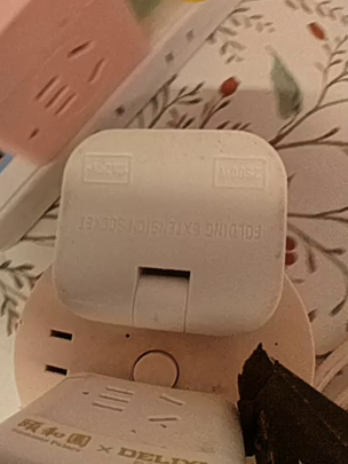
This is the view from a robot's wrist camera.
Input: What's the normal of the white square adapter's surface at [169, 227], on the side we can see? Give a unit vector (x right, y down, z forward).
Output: (-0.11, 0.00, -0.99)
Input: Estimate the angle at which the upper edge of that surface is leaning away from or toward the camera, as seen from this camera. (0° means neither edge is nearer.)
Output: 0 degrees
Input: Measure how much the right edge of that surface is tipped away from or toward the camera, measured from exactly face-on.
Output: 7 degrees toward the camera
